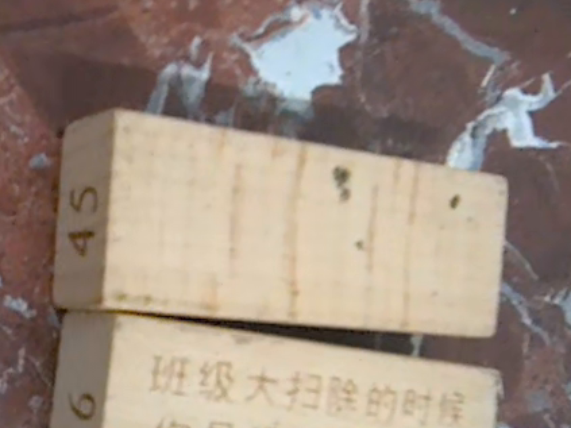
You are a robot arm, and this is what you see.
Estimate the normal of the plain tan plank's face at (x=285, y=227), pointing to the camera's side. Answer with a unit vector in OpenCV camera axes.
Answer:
(0.68, -0.05, -0.73)
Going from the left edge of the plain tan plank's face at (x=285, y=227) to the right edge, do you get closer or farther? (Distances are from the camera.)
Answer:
farther
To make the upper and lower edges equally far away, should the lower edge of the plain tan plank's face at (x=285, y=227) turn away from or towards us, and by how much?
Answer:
turn it away from us by 3 degrees
